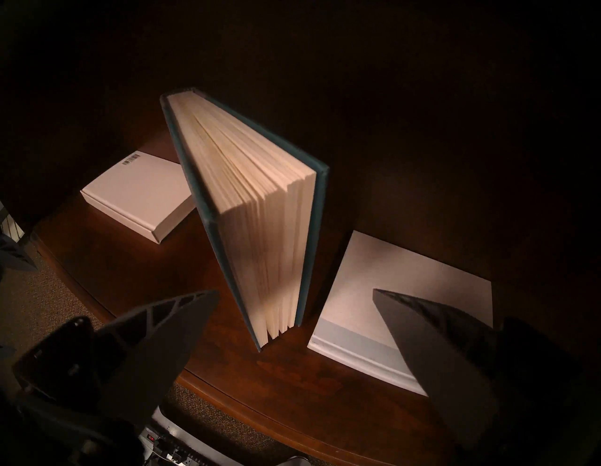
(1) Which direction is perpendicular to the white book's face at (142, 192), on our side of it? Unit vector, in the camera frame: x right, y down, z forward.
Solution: (0.07, -0.64, -0.77)
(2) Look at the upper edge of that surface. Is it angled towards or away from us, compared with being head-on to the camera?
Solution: away
